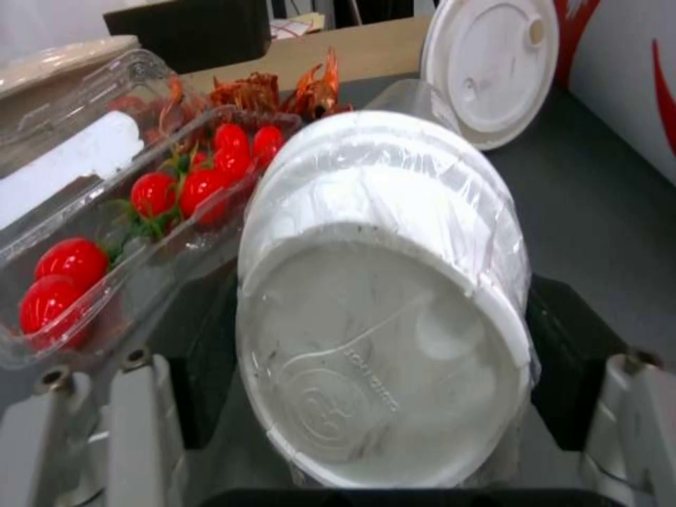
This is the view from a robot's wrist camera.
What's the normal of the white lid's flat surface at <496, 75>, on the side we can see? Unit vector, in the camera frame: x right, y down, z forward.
(-0.01, 0.42, -0.91)
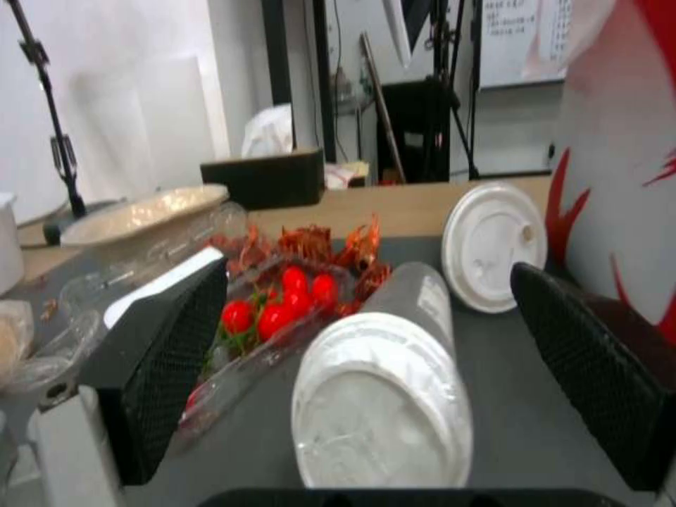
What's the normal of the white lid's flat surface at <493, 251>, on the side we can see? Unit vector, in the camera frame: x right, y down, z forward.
(-0.14, 0.16, -0.98)
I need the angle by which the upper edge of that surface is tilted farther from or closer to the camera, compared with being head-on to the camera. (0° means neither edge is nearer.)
Closer by 9°.
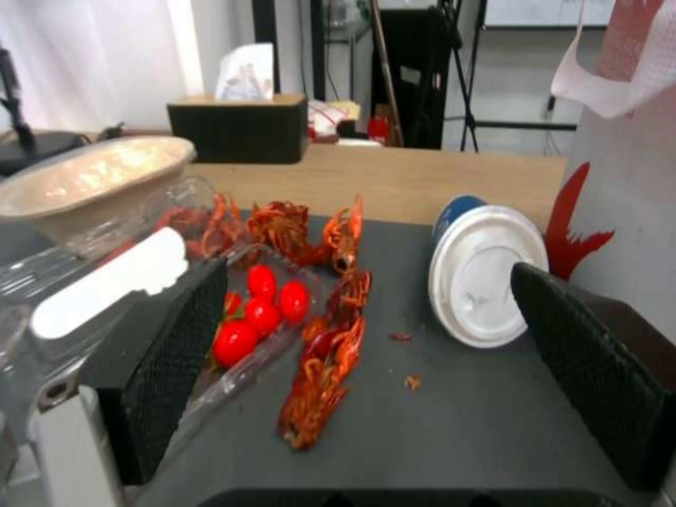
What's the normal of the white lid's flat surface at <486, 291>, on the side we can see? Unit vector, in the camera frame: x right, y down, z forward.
(-0.11, 0.30, -0.95)
